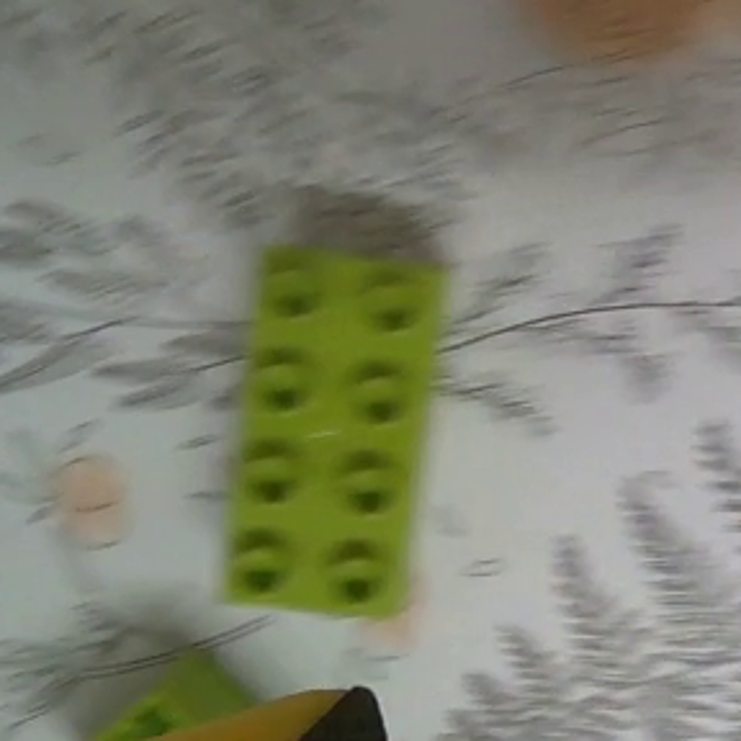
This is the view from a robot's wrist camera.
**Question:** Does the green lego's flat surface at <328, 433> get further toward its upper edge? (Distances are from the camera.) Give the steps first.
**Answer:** Normal (right, down, forward): [-0.13, 0.10, -0.99]
Result: nope

